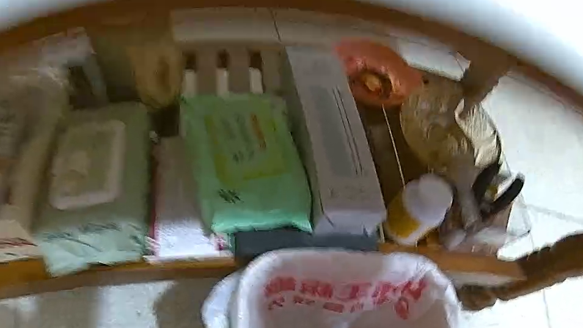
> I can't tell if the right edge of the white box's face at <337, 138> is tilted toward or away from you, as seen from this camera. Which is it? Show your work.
Normal (right, down, forward): (0.18, -0.57, -0.80)
Result: Away.
